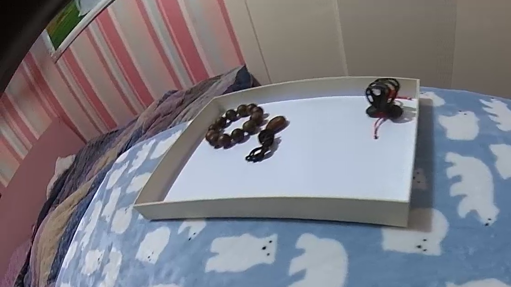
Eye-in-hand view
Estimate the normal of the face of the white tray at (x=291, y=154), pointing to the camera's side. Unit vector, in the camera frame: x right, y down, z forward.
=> x=-0.37, y=-0.77, z=-0.52
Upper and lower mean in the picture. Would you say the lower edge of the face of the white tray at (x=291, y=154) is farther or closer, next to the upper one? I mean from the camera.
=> Closer
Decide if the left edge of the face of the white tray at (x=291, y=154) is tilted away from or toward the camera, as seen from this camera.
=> Away
